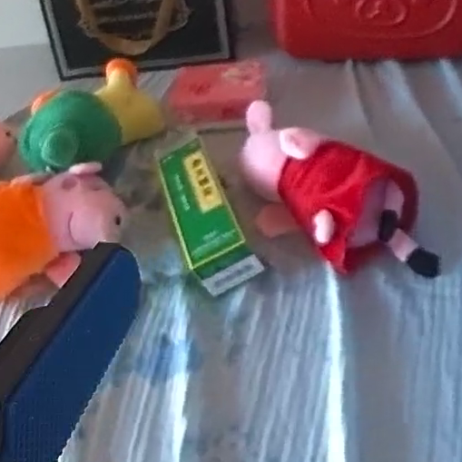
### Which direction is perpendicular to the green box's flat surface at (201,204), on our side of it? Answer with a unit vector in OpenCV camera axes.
(-0.38, -0.57, -0.73)

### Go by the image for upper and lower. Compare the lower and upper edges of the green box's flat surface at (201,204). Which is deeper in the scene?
upper

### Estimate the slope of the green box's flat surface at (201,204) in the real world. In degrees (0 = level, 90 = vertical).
14 deg

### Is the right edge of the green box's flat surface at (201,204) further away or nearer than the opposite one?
nearer

